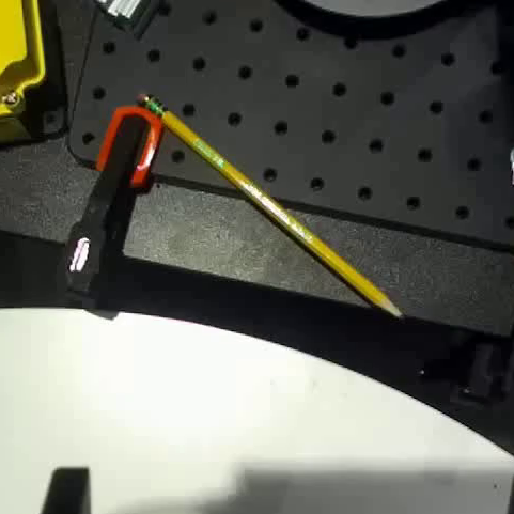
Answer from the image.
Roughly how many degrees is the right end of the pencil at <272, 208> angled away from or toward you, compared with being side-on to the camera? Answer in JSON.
{"direction": "toward", "degrees": 5}
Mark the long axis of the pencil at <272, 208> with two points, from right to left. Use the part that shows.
<399, 318> and <142, 96>
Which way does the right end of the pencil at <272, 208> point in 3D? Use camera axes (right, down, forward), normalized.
x=0.76, y=0.65, z=-0.06
